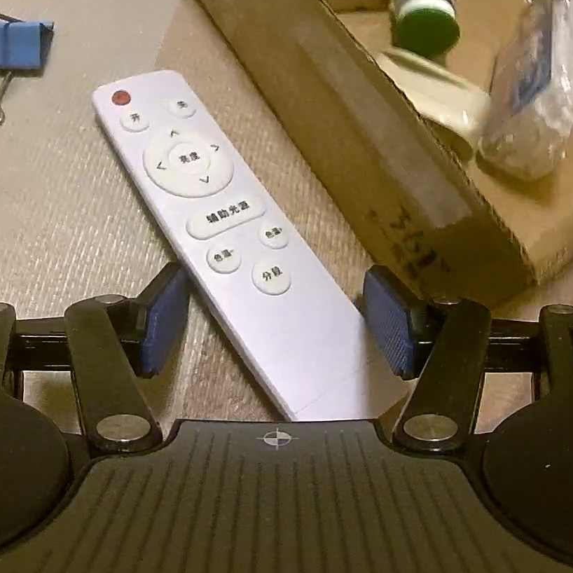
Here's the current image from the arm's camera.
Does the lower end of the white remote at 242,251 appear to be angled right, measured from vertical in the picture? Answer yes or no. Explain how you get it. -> Ends: lower 363,427; upper 128,68
Result: yes
